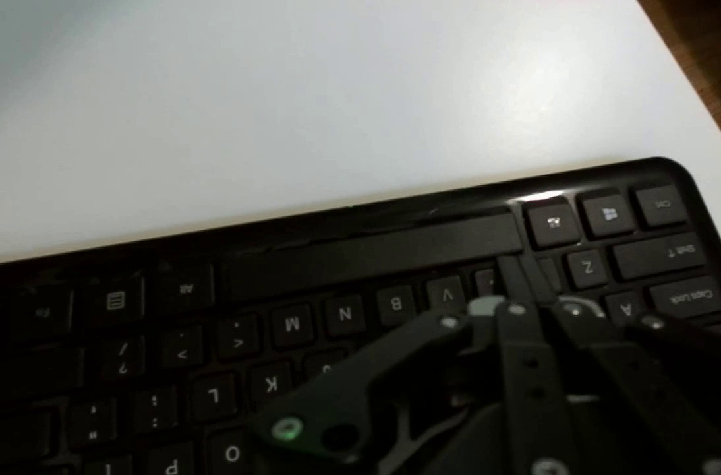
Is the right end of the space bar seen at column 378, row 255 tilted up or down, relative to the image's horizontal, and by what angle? 11 degrees up
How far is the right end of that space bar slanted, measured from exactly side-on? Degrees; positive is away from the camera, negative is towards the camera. 2
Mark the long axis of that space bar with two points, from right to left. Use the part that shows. column 519, row 228 and column 228, row 284
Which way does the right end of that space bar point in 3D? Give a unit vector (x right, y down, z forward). [0.98, -0.18, 0.00]
